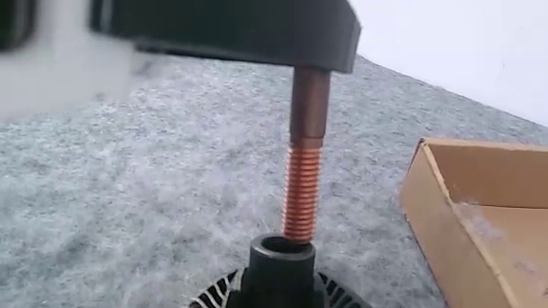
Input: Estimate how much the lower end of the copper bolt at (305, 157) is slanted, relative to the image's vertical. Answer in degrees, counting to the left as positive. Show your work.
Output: Ends: lower (297, 242); upper (313, 69)
Result: 5
